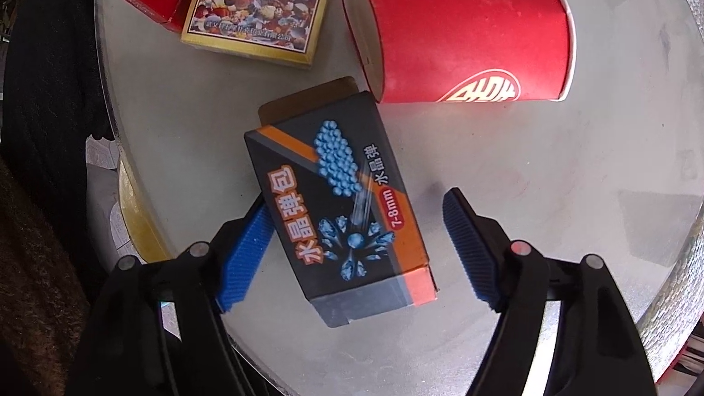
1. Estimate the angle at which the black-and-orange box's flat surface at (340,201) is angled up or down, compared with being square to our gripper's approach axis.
Up by 22 degrees
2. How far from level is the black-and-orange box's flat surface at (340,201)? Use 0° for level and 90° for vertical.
2 degrees
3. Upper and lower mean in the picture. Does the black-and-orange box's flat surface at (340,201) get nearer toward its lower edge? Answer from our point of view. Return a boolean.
False
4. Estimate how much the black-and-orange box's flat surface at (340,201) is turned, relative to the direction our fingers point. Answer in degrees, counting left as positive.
-1
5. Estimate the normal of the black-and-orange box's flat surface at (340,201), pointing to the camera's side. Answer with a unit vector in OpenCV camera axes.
[-0.02, 0.14, -0.99]
